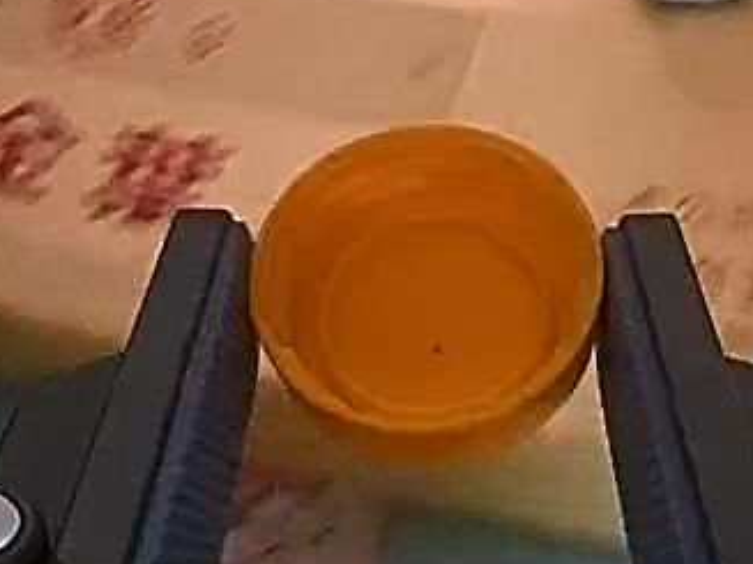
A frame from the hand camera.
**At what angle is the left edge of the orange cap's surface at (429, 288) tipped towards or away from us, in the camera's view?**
9° away

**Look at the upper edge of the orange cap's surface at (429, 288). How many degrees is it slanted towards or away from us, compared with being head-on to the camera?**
13° away

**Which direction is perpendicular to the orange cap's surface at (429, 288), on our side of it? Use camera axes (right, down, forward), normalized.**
x=-0.19, y=-0.24, z=-0.95

